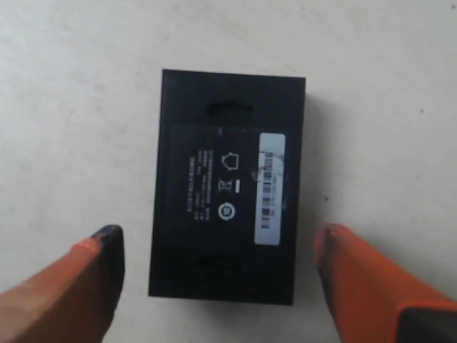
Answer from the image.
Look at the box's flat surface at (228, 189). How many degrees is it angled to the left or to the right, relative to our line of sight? 0°.
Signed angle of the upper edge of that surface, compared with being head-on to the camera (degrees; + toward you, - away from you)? 5
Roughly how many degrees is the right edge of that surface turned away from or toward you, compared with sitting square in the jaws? Toward me by 1°.
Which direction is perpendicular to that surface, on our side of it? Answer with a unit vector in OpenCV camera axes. x=0.00, y=0.04, z=-1.00
